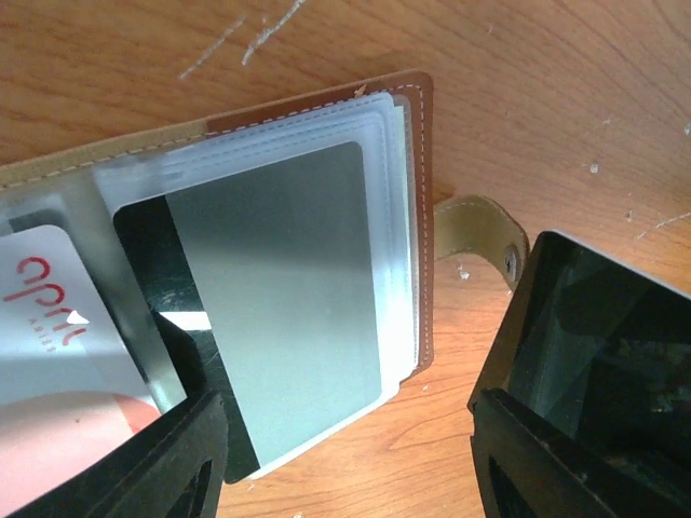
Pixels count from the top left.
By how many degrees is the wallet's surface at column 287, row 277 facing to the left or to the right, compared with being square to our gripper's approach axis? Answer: 33° right
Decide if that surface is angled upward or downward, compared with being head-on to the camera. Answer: Down
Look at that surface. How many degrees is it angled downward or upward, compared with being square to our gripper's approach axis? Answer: 1° down
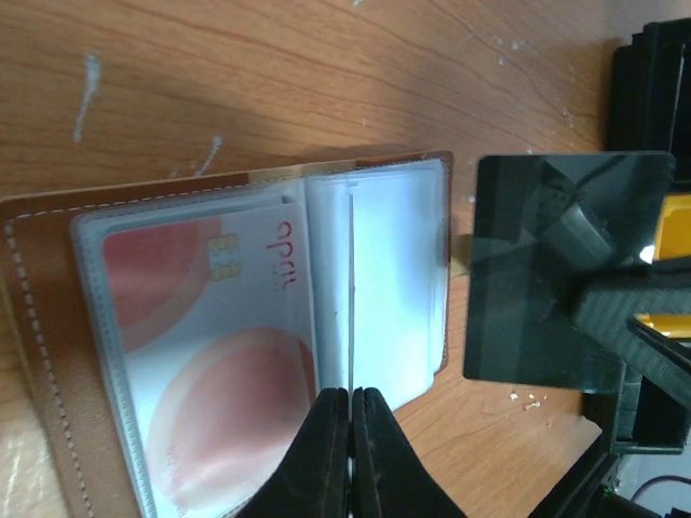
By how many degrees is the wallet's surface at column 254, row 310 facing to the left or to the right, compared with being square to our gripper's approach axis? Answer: 45° right
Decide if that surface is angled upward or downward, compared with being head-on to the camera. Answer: Down
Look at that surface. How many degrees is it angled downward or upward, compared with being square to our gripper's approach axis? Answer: 14° up
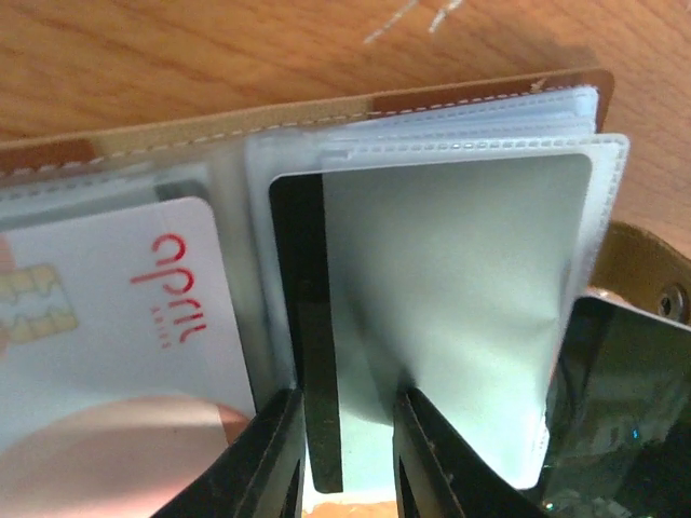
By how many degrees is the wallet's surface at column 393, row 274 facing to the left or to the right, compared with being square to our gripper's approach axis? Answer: 9° right
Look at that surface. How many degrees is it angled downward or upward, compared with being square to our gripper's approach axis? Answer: 1° down
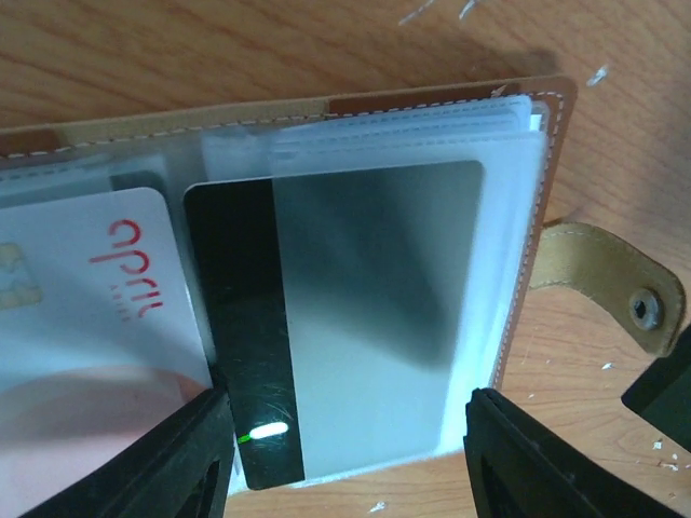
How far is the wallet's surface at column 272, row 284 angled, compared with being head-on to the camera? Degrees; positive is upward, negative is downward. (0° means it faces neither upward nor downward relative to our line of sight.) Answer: -32
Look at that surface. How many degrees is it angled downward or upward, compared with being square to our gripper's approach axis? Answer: 5° down
